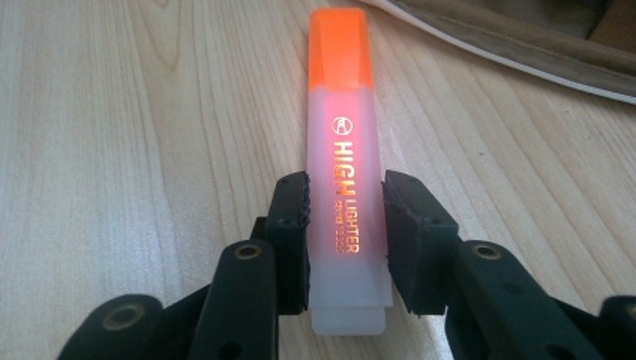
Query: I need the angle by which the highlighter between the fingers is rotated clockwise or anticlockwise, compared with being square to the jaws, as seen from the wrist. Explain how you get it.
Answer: Ends: upper (340, 8); lower (350, 335)
Axis, lower to upper (right, down, forward): x=0.00, y=-0.93, z=0.36
Fingers: x=-0.01, y=-0.31, z=0.95
Result: 0 deg
